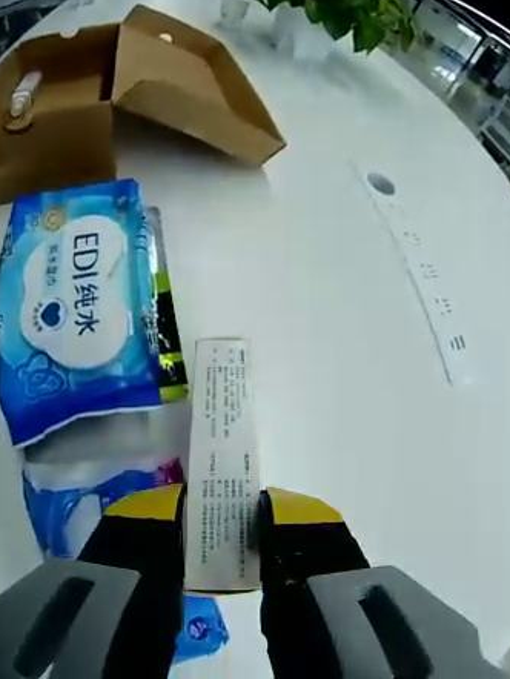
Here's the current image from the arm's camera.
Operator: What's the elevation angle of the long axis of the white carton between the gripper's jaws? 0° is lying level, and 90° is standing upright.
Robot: 22°
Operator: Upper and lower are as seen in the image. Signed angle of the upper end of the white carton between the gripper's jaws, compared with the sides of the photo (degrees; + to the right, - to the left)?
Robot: 0
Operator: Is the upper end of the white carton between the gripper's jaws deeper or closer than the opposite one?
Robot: deeper
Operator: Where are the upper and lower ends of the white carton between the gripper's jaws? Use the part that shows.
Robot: x=223, y=338 and x=222, y=592
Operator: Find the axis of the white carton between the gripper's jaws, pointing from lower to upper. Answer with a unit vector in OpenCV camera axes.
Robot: x=-0.06, y=-0.73, z=0.68
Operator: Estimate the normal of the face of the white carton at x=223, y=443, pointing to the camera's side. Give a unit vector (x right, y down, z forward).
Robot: x=0.11, y=-0.67, z=-0.73
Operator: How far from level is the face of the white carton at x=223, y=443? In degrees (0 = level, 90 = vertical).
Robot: 23°
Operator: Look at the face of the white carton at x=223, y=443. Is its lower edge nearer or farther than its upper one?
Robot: nearer
